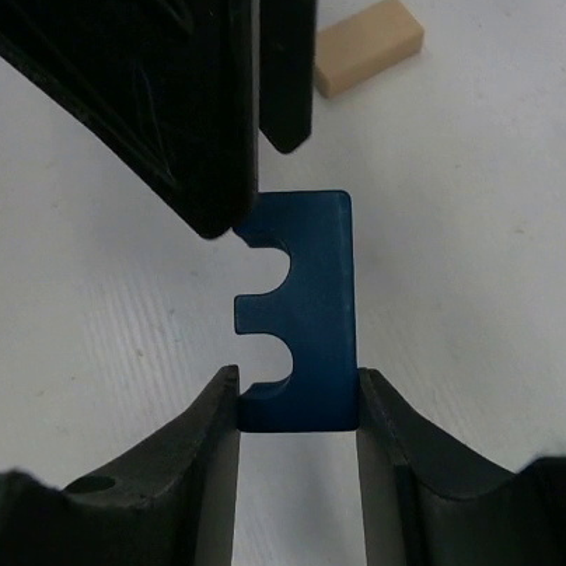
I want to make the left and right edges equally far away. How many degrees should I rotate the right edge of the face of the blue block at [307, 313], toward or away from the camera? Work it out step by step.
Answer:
Normal (right, down, forward): (-0.15, -0.10, -0.98)
Result: turn it away from the camera by 6 deg
